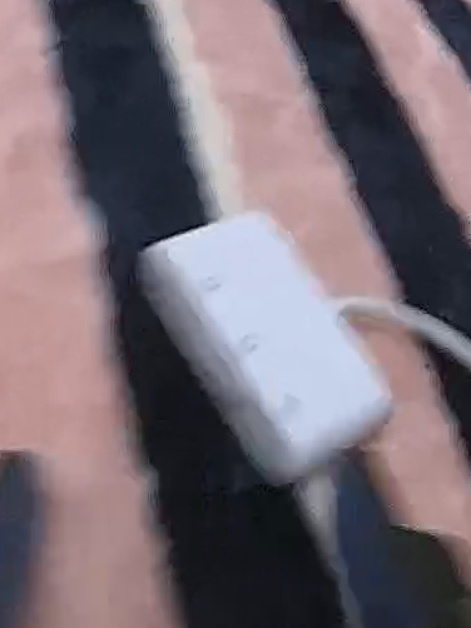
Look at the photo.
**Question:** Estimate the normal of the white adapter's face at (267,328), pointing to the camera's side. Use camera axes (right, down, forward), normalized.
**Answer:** x=0.29, y=-0.48, z=-0.83

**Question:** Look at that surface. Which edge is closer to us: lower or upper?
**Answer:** lower

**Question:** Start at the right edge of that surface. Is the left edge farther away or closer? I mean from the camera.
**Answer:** closer

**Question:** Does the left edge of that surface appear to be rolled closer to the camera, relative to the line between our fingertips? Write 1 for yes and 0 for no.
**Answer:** 1

